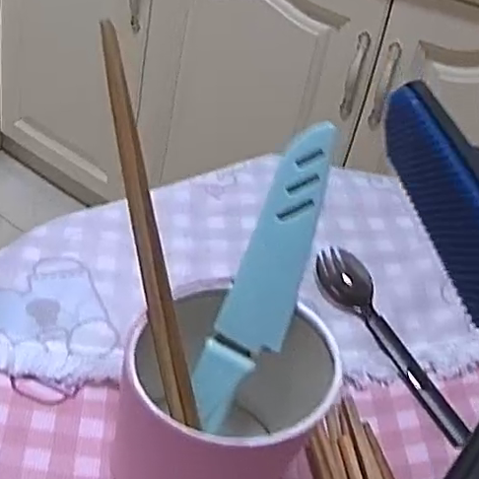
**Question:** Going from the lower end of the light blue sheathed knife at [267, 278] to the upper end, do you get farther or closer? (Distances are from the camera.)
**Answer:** closer

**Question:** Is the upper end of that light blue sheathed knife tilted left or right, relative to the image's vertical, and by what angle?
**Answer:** right by 23°

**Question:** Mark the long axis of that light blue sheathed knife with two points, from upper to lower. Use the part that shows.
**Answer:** [326, 121] and [196, 428]

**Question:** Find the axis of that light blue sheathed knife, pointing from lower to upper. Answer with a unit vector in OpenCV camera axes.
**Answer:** (0.34, -0.93, -0.16)

